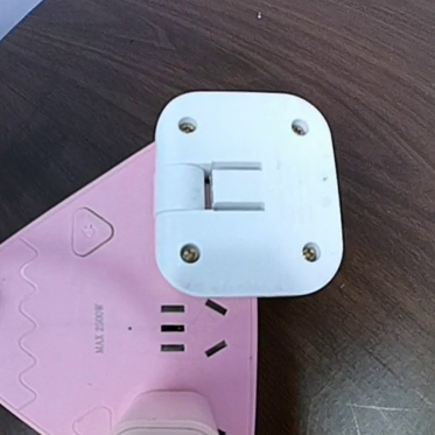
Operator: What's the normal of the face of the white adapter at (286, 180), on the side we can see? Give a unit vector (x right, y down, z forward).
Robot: [0.10, -0.29, -0.95]
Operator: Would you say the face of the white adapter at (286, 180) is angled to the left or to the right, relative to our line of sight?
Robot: Right.
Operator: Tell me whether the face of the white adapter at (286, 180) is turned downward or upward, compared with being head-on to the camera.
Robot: Up.
